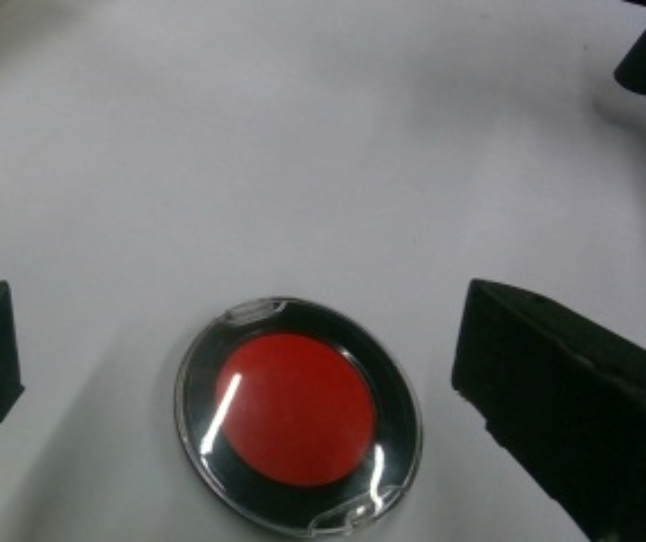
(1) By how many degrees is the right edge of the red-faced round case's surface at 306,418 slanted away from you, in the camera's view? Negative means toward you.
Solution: 17
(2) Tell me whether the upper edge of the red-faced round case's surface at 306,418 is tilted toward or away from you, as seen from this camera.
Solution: Away.
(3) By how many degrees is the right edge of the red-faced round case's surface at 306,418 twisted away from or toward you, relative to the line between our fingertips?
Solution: Away by 5°.
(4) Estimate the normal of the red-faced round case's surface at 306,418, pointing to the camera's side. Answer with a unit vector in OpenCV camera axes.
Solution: [0.30, -0.58, -0.76]
